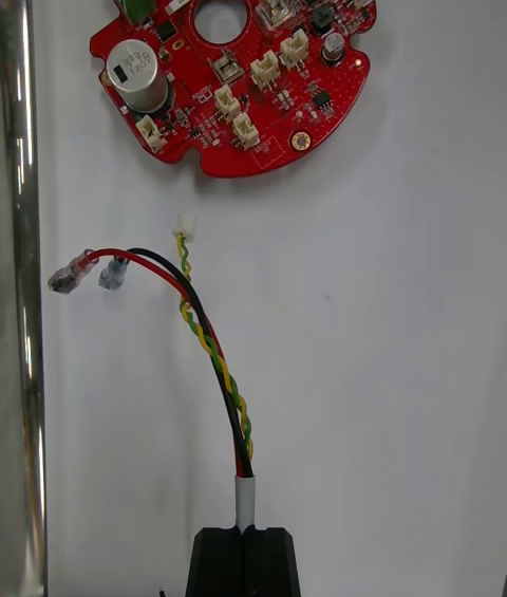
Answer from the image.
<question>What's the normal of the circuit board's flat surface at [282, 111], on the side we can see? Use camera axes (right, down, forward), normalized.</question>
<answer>(-0.05, -0.02, -1.00)</answer>
